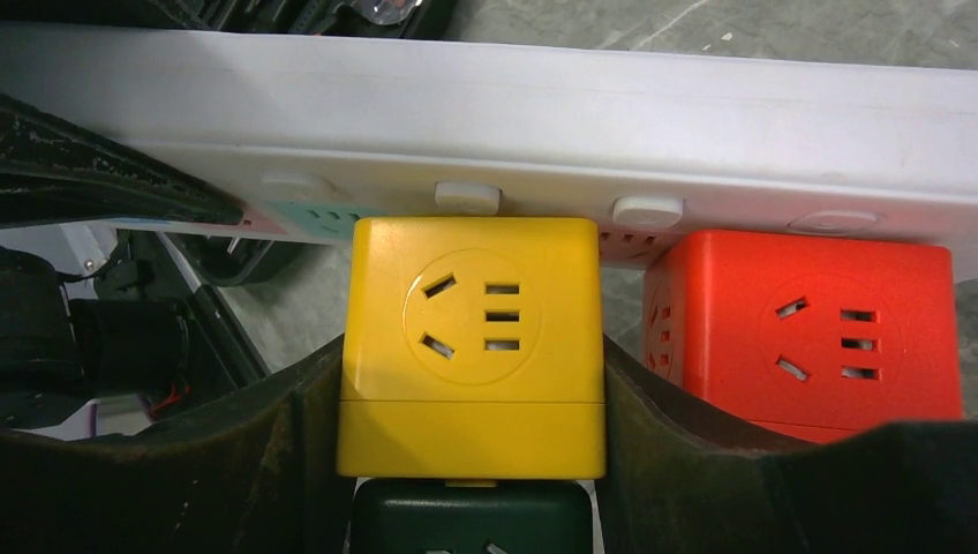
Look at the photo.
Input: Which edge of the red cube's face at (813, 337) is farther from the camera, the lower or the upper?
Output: the upper edge
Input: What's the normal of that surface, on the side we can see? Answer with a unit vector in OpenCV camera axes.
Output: [-0.03, -0.23, -0.97]
